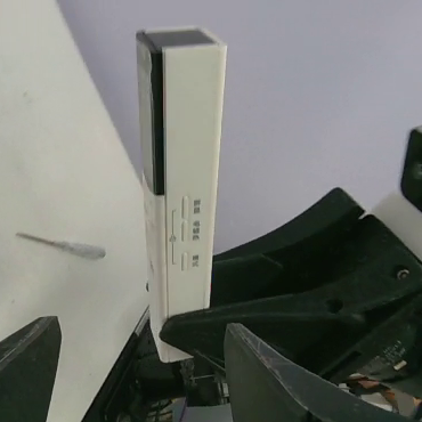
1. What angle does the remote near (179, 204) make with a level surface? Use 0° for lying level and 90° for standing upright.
27°
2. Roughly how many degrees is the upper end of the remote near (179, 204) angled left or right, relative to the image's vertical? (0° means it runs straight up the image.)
right by 1°
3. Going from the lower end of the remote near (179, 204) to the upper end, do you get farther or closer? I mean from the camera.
closer
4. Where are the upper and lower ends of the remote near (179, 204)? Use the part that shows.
(181, 28) and (178, 362)
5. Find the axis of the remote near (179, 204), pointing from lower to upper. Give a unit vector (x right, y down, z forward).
x=0.05, y=-0.84, z=-0.54
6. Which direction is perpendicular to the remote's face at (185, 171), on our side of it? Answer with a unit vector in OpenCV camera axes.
x=0.30, y=0.53, z=-0.80
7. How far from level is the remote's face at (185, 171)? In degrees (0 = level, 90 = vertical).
69°
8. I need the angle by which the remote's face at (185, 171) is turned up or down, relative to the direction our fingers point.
up by 10°
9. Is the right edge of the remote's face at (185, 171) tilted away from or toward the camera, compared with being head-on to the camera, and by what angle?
away from the camera by 17°
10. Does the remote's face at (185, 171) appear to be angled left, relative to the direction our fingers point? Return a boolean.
false
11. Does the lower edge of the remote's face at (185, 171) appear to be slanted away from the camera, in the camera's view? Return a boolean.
true
